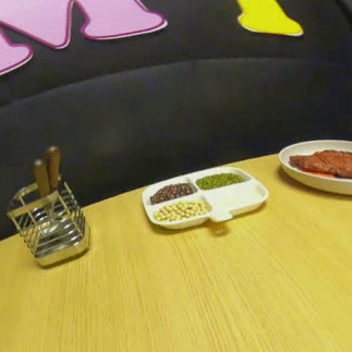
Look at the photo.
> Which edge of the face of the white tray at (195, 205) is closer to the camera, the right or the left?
the right edge
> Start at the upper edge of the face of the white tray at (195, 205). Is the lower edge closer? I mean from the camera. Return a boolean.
true
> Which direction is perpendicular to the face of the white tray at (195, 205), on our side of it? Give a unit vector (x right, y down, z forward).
(-0.28, -0.89, -0.36)
